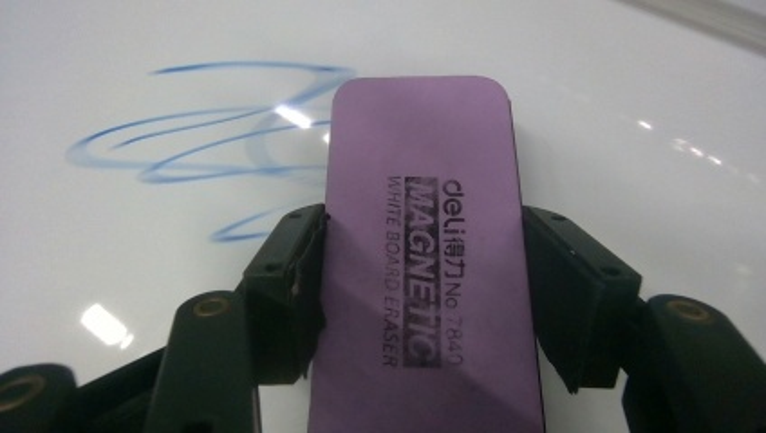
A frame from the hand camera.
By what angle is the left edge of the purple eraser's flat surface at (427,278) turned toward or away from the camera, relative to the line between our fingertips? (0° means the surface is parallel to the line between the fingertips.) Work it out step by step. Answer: Normal (right, down, forward): (-0.05, -0.29, -0.95)
Line between the fingertips: (1.00, 0.01, 0.01)
Result: 3 deg away
